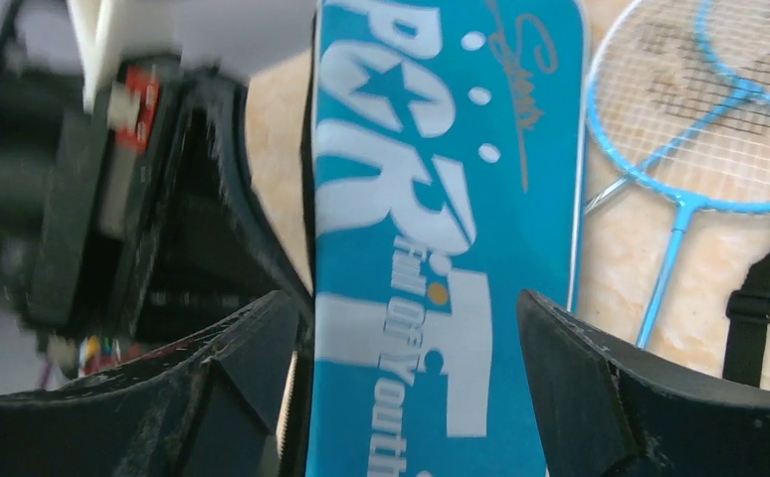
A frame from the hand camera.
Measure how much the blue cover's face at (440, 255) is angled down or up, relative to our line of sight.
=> 24 degrees up
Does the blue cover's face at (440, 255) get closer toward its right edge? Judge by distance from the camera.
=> no
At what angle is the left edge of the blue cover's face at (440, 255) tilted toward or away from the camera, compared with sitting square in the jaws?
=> 25 degrees toward
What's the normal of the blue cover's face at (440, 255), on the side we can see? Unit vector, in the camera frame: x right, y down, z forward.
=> (0.37, -0.39, -0.84)
